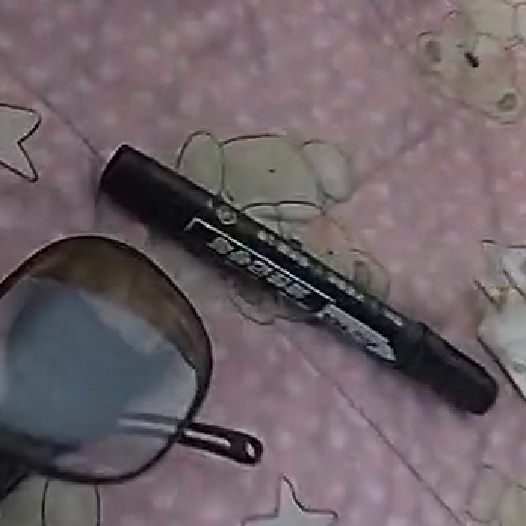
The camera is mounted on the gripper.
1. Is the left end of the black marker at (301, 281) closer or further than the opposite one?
closer
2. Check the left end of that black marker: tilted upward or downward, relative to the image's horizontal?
upward
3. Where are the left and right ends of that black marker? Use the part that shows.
(106, 165) and (490, 405)
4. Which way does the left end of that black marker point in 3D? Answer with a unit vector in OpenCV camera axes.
x=-0.79, y=-0.48, z=-0.38
